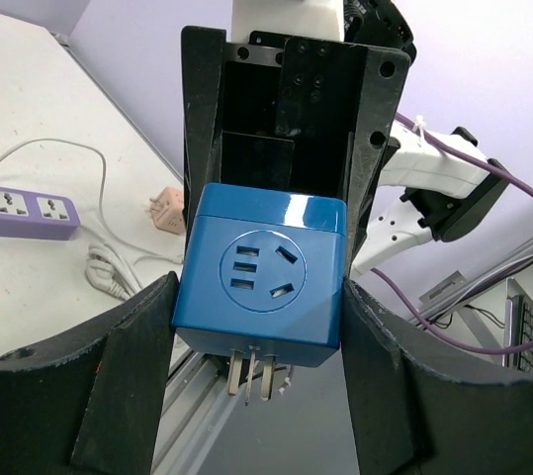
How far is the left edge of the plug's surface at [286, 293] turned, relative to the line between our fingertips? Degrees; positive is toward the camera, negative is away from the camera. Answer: 1
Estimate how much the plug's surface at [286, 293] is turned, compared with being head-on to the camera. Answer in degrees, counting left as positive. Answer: -3
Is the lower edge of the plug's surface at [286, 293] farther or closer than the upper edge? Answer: closer
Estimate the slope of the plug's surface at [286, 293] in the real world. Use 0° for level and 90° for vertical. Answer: 52 degrees
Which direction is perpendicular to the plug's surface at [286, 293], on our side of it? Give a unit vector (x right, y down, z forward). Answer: x=0.00, y=-0.44, z=-0.90
